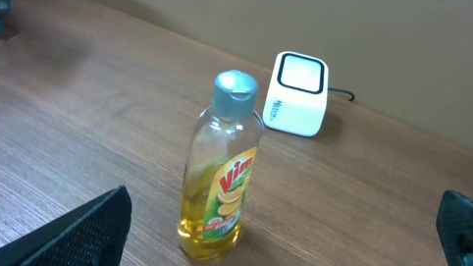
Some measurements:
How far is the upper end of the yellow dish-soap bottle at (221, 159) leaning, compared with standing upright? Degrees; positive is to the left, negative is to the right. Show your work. Ends: upper (237, 70); lower (203, 259)
Axis, lower to upper (right, down, forward): [0.16, -0.86, -0.48]
Up: [0.16, -0.81, -0.56]
Result: 0
